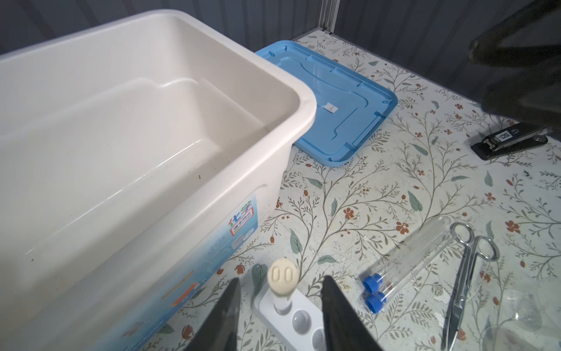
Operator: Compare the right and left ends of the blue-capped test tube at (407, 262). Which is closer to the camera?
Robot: The left end
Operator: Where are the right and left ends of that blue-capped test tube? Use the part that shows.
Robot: (453, 219) and (364, 302)
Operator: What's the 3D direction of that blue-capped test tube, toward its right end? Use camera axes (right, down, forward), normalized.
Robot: [0.85, -0.42, 0.32]
